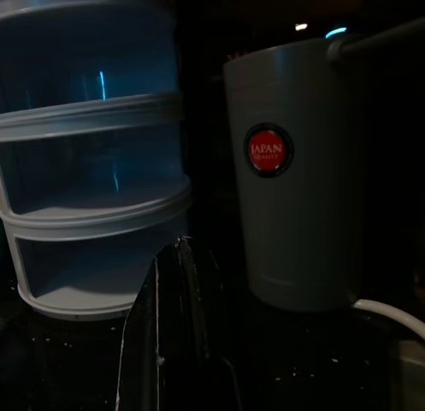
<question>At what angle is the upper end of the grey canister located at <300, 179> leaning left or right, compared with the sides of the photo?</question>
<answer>Left by 3 degrees</answer>
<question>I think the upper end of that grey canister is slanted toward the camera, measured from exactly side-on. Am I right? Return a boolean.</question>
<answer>True</answer>
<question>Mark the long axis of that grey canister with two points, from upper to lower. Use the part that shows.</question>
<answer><293, 43> and <307, 311></answer>
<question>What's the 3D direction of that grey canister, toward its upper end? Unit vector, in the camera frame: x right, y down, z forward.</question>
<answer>x=-0.12, y=-0.94, z=-0.32</answer>
